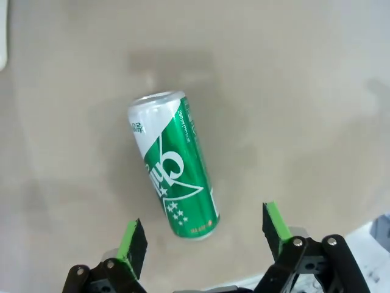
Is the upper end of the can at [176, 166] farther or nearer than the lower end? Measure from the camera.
nearer
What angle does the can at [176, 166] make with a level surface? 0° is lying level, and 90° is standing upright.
0 deg
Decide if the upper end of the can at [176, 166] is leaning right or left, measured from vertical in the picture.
left
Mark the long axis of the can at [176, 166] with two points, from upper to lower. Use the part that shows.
[152, 94] and [201, 238]
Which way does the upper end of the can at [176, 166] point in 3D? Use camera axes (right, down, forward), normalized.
(-0.27, -0.91, -0.31)
